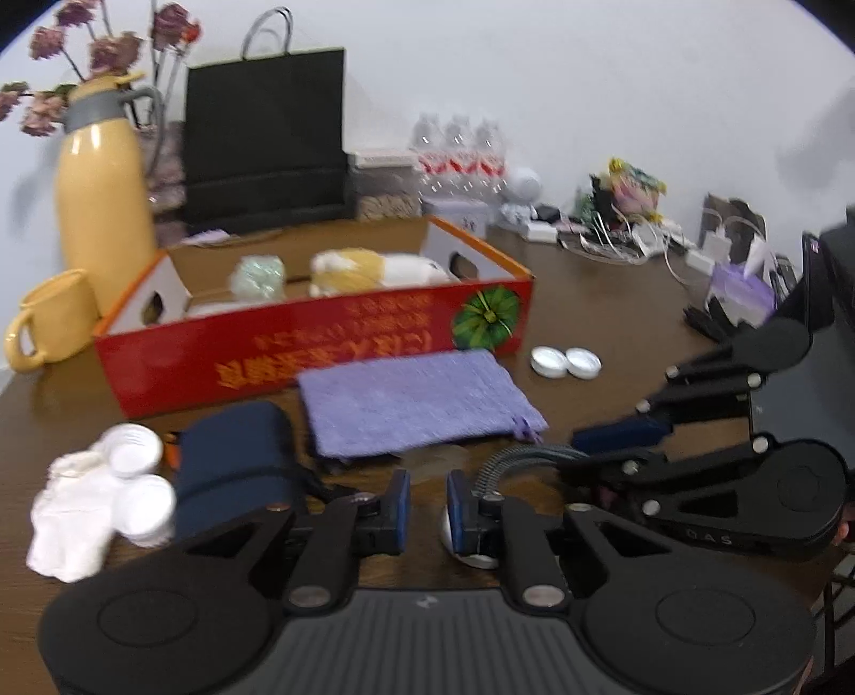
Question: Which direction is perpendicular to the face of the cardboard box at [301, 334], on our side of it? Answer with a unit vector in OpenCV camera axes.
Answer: (0.34, 0.52, -0.78)

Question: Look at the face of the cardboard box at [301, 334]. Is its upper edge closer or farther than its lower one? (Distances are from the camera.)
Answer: closer

